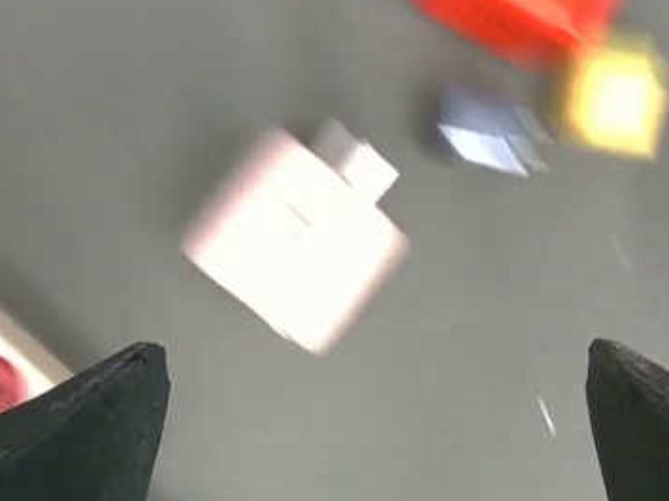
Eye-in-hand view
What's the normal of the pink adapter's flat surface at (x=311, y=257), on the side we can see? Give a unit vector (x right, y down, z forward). [0.28, 0.13, -0.95]
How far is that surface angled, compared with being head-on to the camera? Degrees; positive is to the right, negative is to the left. 15
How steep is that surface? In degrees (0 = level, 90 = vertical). 4°.
